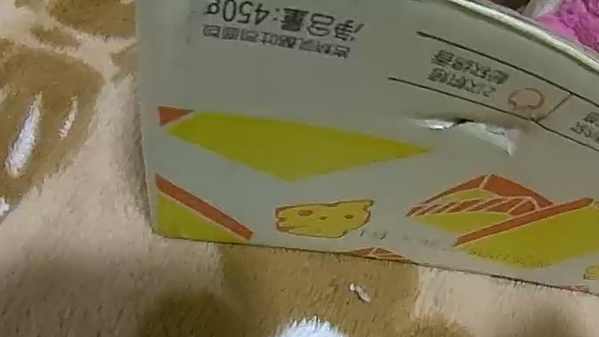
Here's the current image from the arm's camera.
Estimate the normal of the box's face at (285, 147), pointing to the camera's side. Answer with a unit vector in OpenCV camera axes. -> [0.00, 0.84, -0.53]
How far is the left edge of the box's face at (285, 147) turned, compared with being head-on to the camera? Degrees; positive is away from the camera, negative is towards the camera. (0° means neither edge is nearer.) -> 0
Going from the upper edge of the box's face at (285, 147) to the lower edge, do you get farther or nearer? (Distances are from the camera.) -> farther
